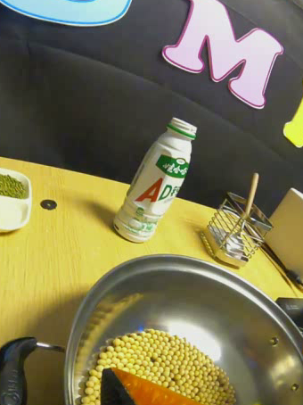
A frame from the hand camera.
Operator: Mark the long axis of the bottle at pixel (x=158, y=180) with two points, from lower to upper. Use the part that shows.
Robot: (x=126, y=238) and (x=185, y=121)
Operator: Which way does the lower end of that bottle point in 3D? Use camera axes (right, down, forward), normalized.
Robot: [-0.43, 0.86, 0.28]
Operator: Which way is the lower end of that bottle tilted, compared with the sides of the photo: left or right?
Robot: Left
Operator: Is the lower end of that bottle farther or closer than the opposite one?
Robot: Farther
